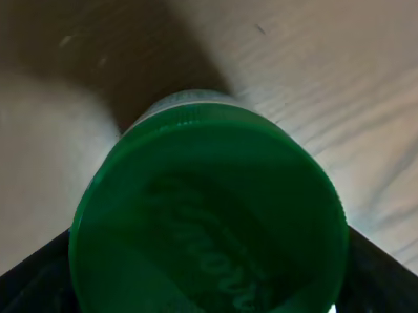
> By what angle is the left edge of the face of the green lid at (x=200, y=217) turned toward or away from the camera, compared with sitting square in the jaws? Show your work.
Normal (right, down, forward): (0.06, 0.21, -0.98)
Line between the fingertips: (1.00, 0.01, 0.02)
Result: toward the camera by 2°
